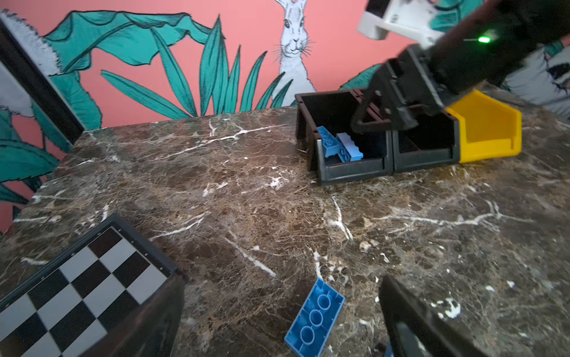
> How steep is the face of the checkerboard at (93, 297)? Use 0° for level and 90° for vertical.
1°
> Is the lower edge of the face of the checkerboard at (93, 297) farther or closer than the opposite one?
Closer
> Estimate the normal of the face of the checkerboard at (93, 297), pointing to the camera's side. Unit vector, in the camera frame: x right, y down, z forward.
x=0.01, y=-0.70, z=-0.72
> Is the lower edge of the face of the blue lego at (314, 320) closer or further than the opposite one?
Closer
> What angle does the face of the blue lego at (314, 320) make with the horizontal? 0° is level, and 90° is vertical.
3°
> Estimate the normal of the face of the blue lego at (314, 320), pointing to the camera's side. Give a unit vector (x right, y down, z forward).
x=-0.01, y=-0.73, z=-0.69
